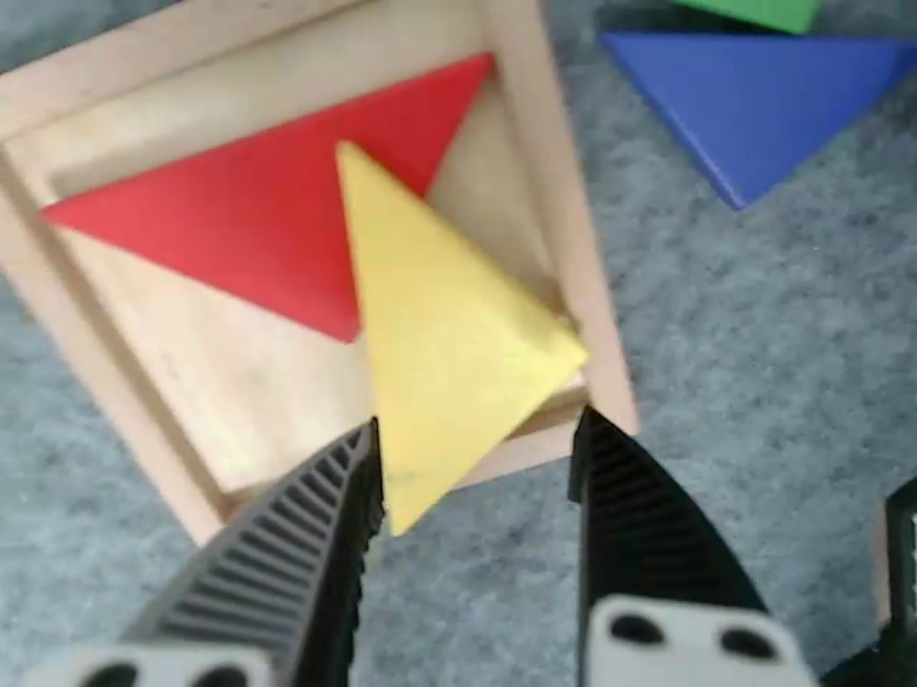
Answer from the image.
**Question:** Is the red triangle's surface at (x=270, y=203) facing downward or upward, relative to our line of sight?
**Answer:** Down.

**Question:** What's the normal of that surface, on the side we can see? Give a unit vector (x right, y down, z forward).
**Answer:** [0.00, 0.48, -0.88]

